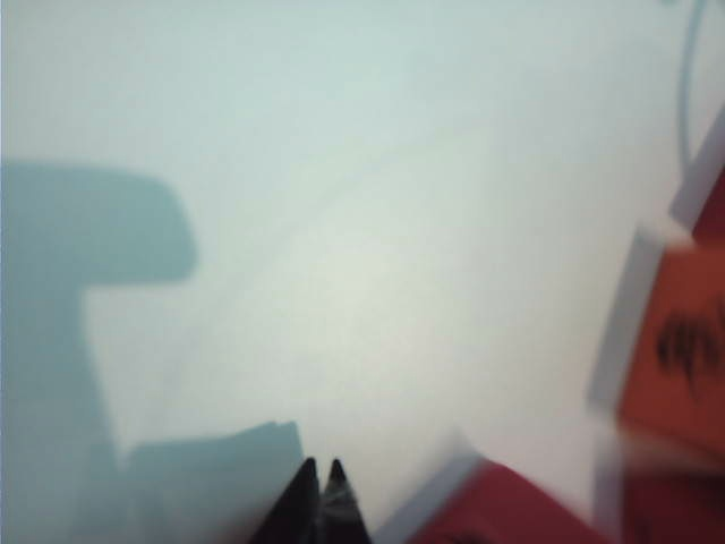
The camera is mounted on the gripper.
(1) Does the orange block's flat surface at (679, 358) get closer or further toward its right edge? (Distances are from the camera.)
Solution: Closer
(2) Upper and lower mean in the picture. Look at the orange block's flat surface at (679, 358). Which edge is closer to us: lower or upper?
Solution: Lower
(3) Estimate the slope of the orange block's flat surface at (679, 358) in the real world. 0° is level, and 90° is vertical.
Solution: 90 degrees
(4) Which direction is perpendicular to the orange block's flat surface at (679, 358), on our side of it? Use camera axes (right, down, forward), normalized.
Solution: x=-0.89, y=-0.39, z=-0.23
